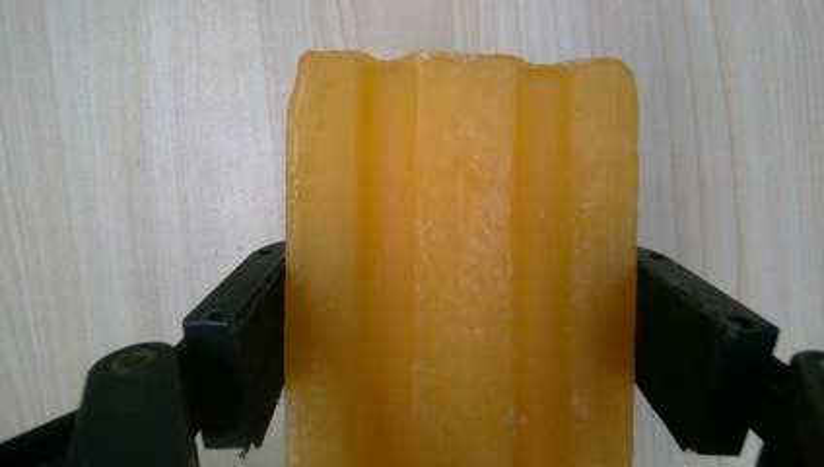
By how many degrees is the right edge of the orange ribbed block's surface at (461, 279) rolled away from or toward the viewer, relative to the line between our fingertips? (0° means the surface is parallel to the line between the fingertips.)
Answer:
0°.
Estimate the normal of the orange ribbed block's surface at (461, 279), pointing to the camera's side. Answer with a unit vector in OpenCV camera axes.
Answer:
x=0.00, y=0.02, z=-1.00
